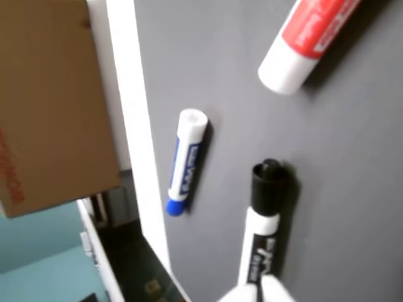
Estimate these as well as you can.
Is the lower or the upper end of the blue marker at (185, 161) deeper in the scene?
Lower.

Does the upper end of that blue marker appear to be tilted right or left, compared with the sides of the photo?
Right.

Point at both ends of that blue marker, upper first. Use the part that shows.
(195, 109) and (174, 216)

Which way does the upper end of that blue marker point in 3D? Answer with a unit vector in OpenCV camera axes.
x=0.18, y=-0.72, z=-0.68

